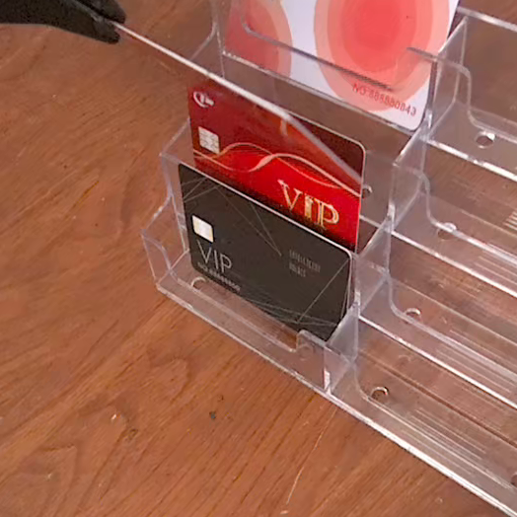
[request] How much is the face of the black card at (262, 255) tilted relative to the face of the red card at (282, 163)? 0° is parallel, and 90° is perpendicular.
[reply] 2°.
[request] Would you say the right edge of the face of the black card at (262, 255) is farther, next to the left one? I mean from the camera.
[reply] Nope.
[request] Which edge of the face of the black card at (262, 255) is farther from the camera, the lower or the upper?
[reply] Lower.
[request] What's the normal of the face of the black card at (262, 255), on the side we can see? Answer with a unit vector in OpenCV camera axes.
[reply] (-0.65, 0.50, -0.57)
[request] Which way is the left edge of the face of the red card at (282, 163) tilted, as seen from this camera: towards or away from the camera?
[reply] Away.
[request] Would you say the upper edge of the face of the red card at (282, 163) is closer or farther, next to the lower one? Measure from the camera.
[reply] Closer.
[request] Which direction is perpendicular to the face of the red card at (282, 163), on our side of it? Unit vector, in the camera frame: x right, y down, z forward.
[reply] (-0.64, 0.48, -0.60)
